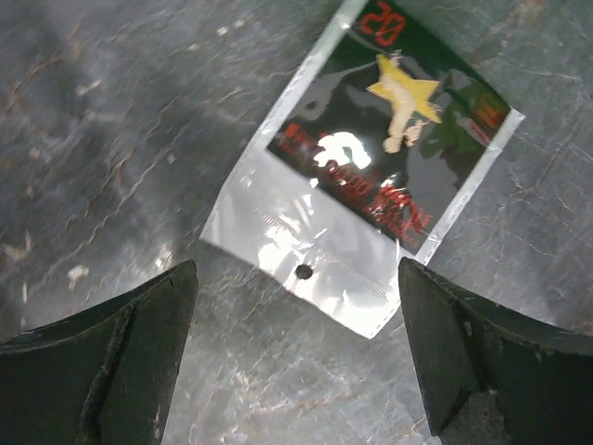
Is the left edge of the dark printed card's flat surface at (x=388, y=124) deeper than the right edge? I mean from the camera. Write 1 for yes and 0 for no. 0
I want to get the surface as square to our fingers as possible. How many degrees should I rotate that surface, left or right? turn it left by 8°
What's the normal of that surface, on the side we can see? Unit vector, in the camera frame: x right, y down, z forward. (0.10, 0.14, -0.99)
